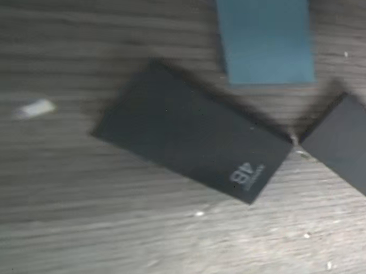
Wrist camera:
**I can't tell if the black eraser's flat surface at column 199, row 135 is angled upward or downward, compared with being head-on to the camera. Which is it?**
downward

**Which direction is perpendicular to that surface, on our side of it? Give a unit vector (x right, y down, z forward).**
[-0.12, 0.23, -0.96]

